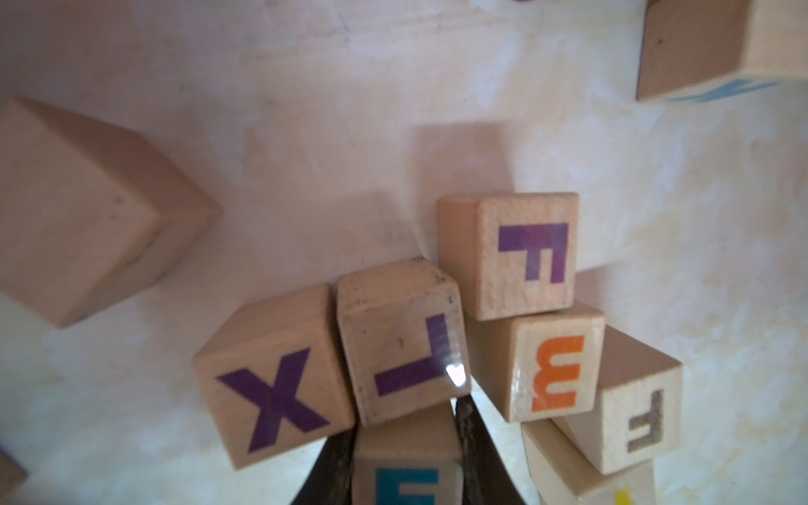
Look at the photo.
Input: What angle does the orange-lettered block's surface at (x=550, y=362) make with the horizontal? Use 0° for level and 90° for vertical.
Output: 1°
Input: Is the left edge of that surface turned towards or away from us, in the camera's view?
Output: towards us
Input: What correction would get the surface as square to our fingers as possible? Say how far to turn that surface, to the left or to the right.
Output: turn it to the left by 10°
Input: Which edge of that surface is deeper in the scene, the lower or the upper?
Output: the lower edge
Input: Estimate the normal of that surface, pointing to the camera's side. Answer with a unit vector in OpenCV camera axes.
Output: x=0.18, y=0.19, z=-0.96
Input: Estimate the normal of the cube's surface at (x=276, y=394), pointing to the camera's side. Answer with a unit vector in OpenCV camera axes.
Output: x=0.20, y=0.17, z=-0.96
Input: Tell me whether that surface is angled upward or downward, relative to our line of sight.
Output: downward
